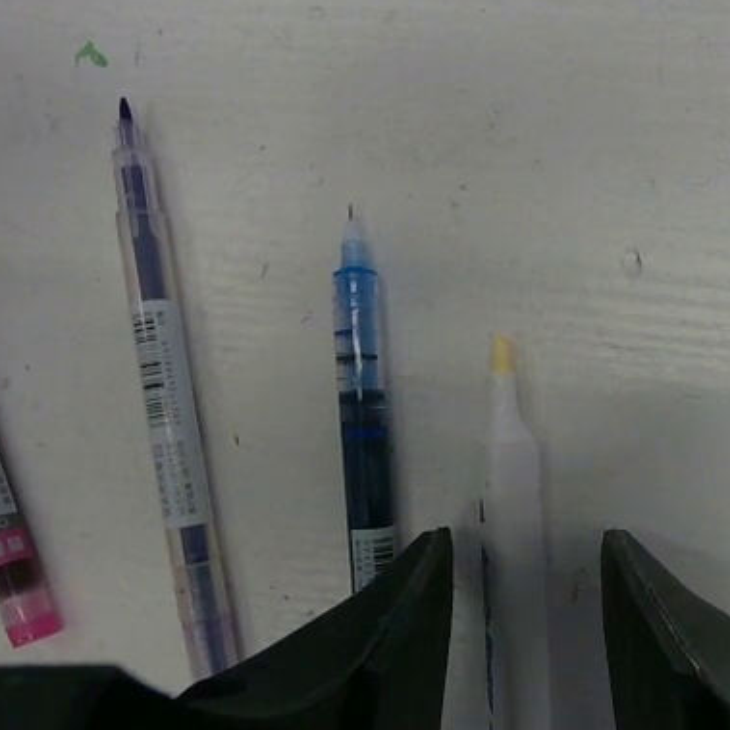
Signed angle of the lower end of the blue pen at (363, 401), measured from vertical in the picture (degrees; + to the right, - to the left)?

4

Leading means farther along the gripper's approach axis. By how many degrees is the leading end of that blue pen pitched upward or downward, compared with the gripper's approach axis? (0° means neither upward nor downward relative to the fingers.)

41 deg upward

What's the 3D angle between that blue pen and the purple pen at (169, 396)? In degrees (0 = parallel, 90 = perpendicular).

6 deg

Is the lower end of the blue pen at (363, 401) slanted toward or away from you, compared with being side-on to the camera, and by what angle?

2 deg toward me

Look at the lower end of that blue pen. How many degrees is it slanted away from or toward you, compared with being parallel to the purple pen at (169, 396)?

2 deg away from me

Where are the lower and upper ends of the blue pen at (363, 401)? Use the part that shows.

(376, 590) and (351, 207)

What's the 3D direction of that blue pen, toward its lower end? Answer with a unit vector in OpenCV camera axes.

[0.05, 1.00, -0.08]

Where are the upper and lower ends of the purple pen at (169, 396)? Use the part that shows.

(123, 97) and (215, 675)

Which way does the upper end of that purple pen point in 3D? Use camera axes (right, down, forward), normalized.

[-0.15, -0.98, 0.12]

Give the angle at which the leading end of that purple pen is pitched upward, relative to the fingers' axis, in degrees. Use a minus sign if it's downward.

40

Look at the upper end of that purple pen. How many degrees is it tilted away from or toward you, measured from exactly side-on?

7 deg away from me

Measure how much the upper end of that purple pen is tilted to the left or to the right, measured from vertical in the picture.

9 deg to the left

